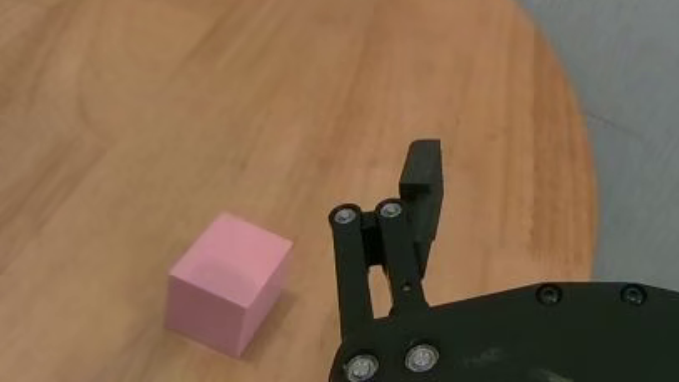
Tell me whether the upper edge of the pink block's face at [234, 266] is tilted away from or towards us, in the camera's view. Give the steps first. Normal (right, down, forward): (0.15, -0.64, -0.75)
Result: Away.
